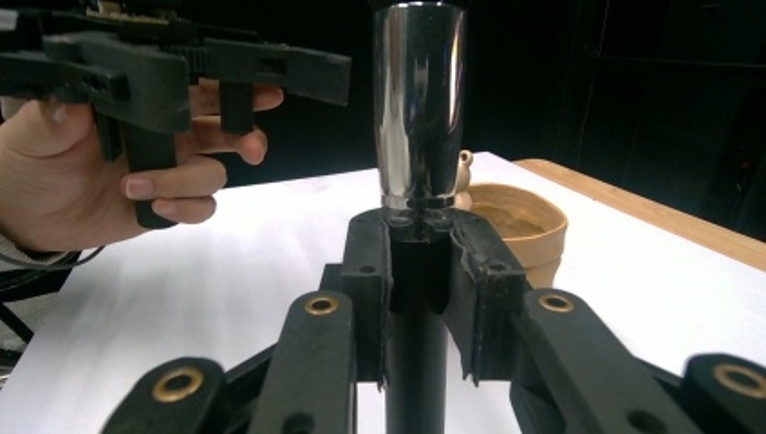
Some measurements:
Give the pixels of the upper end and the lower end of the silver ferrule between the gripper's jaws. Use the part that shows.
(418, 2) and (420, 212)
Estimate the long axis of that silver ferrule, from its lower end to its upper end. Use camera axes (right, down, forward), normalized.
(-0.03, -0.97, -0.24)
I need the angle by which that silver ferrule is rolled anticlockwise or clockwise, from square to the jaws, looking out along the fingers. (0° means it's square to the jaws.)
Anticlockwise by 2 degrees.
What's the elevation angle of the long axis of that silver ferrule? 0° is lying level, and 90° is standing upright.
77 degrees.
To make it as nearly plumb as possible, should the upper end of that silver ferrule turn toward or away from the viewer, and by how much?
Turn it toward the viewer by 13 degrees.
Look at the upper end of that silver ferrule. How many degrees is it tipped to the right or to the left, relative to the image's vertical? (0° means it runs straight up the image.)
0 degrees.
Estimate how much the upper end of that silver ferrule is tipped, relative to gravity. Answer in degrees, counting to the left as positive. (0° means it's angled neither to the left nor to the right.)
2
